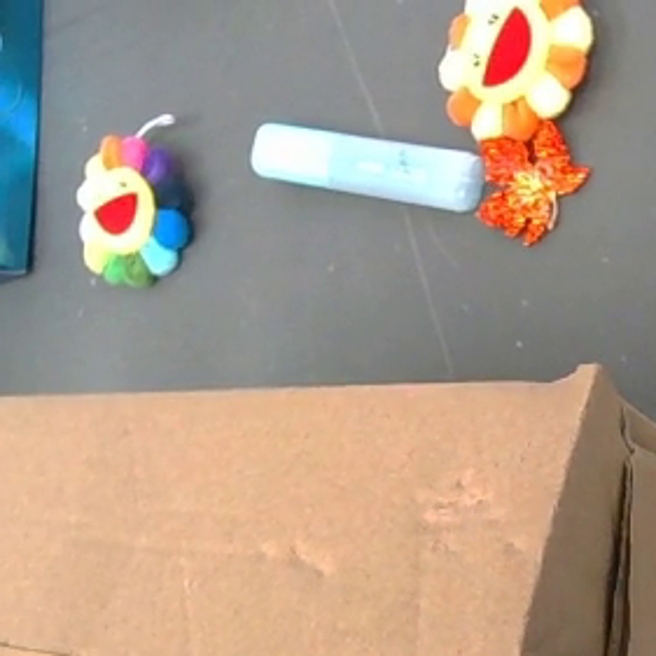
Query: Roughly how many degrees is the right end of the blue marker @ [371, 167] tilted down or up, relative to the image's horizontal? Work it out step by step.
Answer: Ends: right [482, 186]; left [253, 148]
Result: Down by 9°
